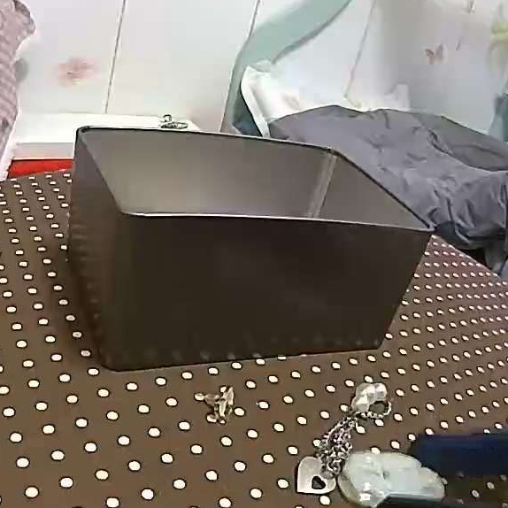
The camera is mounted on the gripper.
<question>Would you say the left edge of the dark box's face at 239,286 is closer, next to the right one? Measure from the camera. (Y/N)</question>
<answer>Y</answer>
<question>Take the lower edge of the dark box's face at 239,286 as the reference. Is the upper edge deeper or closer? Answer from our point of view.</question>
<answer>closer</answer>
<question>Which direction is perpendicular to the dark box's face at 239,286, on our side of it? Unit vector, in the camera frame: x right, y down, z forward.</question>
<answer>[0.41, 0.52, -0.75]</answer>
